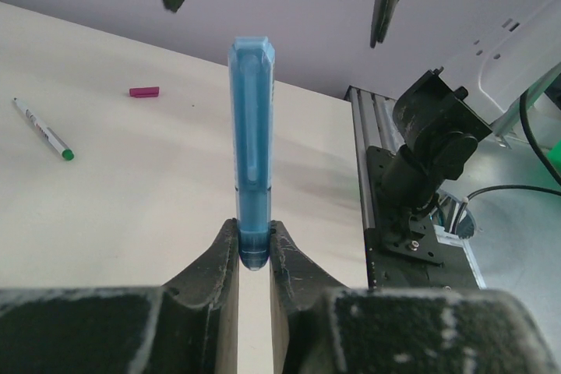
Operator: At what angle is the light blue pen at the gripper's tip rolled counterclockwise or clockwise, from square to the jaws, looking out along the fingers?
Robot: 0°
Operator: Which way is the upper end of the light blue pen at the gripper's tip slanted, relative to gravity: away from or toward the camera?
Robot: away from the camera
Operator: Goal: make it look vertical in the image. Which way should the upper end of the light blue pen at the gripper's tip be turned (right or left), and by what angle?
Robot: turn it right by 1°
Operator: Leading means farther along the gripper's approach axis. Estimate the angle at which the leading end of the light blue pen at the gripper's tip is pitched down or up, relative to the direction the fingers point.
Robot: up by 68°
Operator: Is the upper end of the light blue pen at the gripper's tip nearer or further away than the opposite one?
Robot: nearer
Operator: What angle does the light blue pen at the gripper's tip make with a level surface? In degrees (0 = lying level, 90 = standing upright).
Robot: 71°
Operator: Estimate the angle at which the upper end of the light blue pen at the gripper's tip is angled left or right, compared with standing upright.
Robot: left by 15°
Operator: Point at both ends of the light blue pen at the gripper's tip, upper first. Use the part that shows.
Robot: (x=252, y=37) and (x=256, y=269)
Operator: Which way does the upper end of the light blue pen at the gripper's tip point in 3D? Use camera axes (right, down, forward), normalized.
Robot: [0.02, -0.88, -0.48]
